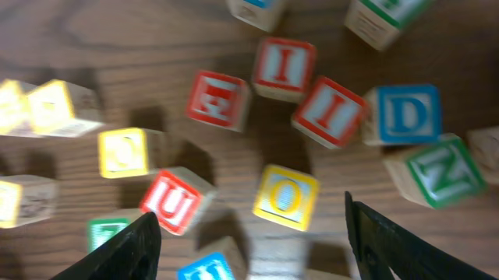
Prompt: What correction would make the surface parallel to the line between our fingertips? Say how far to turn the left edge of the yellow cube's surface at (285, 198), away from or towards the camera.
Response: Turn it towards the camera by 9 degrees.

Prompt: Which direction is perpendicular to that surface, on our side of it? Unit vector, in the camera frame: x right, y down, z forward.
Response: [-0.15, -0.04, -0.99]

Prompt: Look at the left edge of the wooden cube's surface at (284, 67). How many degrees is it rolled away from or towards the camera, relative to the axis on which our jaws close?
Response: Away by 9 degrees.

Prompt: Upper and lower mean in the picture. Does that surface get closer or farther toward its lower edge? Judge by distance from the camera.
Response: Closer.

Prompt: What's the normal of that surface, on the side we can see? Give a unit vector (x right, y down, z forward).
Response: [-0.16, -0.07, -0.98]

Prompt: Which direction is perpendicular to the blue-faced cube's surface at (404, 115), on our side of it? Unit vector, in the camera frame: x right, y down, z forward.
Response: [-0.15, -0.08, -0.99]

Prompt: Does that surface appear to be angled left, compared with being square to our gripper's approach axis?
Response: Yes.

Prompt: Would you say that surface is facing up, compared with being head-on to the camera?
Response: Yes.

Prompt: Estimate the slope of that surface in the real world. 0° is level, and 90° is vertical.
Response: 1 degree.

